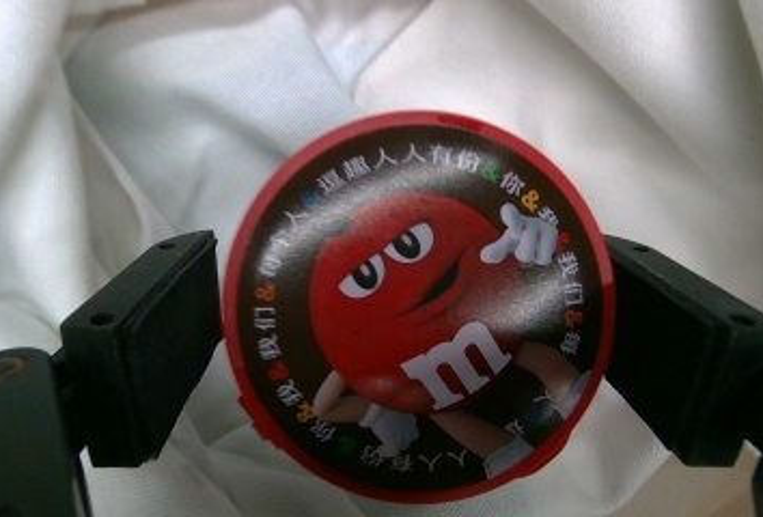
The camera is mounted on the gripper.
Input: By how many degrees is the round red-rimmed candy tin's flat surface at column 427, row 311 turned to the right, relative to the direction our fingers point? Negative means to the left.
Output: 1
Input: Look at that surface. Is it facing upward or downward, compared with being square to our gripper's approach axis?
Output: Up
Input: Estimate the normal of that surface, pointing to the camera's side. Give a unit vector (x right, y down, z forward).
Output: (0.05, -0.01, -1.00)
